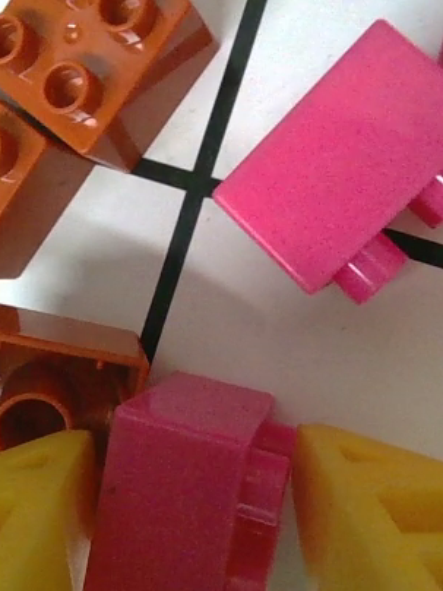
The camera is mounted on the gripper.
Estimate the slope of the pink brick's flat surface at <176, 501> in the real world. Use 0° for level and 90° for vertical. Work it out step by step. Normal (right, down, forward): x=-0.15, y=0.06, z=-0.99
Up: x=-0.25, y=0.03, z=-0.97
Result: 6°.
